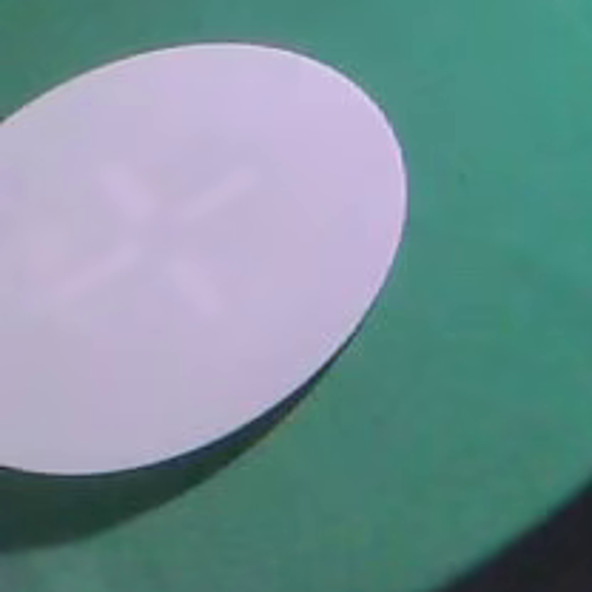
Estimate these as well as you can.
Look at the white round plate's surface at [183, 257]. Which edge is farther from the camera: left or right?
the left edge
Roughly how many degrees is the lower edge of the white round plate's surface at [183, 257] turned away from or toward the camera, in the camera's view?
31° toward the camera
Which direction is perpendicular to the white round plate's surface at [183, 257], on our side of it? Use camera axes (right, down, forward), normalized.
x=-0.29, y=-0.46, z=-0.84
